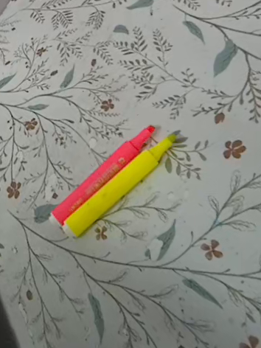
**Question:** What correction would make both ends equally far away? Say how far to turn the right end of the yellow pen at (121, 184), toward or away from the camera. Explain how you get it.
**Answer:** Ends: right (175, 136); left (68, 232)
Axis, left to right (right, down, forward): x=0.75, y=-0.66, z=0.07
Result: Turn it toward the camera by 3 degrees

